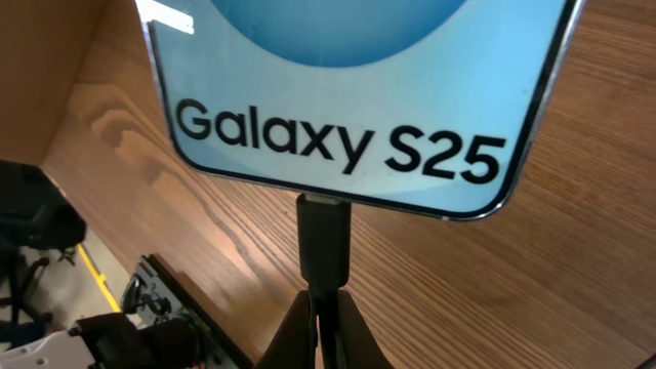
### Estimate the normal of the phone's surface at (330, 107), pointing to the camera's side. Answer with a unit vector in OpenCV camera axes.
(-0.27, 0.43, -0.86)

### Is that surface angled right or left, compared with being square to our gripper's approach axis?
left

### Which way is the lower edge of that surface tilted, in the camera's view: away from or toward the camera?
away

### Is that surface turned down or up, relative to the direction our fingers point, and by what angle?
down by 2°

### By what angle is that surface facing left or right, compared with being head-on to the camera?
left by 16°

